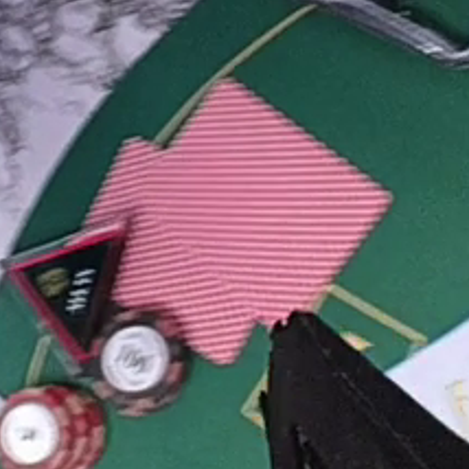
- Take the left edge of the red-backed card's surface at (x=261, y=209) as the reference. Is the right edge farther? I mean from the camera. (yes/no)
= no
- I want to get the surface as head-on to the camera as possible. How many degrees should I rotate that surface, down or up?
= turn it 10 degrees down
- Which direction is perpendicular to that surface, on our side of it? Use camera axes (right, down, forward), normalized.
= (-0.38, -0.13, -0.92)
